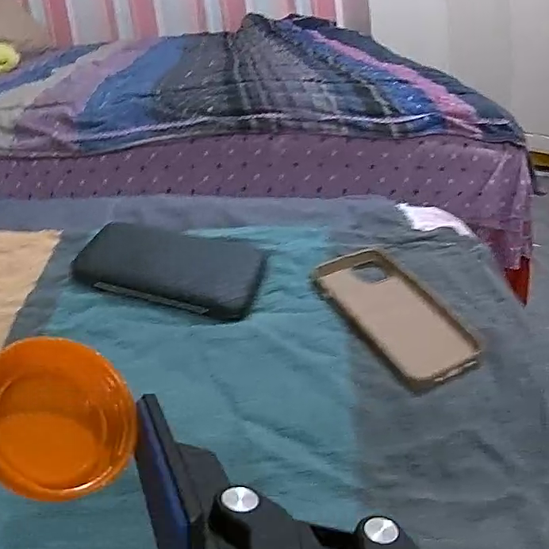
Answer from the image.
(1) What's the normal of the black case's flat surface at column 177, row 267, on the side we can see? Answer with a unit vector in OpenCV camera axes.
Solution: (0.08, -0.76, -0.65)
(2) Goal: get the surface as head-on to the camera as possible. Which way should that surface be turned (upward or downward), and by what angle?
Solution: Turn it down by 50°.
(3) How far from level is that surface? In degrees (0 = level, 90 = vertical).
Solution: 8°.
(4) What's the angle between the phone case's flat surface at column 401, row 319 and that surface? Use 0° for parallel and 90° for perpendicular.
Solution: 10°.
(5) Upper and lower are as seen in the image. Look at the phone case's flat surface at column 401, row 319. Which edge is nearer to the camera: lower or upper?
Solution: Lower.
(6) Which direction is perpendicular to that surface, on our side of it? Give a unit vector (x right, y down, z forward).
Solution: (0.01, -0.85, -0.52)
